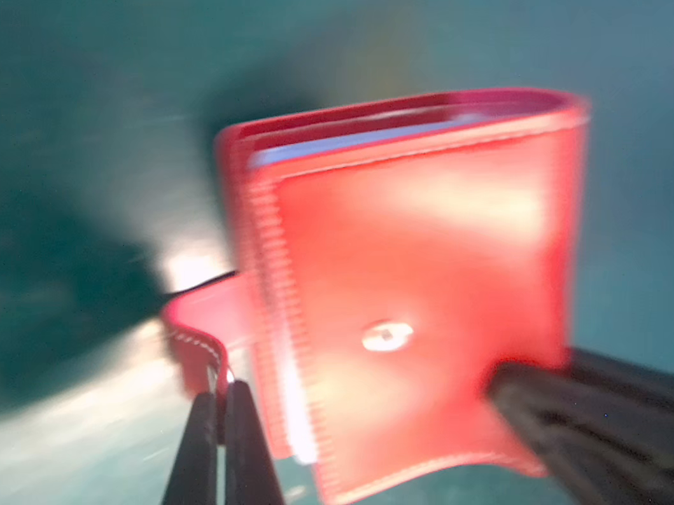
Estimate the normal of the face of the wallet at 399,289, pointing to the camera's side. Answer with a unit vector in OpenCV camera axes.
x=0.33, y=0.50, z=-0.80
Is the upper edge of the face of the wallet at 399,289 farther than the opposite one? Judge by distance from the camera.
No.
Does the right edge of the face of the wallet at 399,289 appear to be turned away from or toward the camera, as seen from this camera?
Away.
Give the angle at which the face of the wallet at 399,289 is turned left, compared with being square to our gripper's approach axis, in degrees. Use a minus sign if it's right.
-5
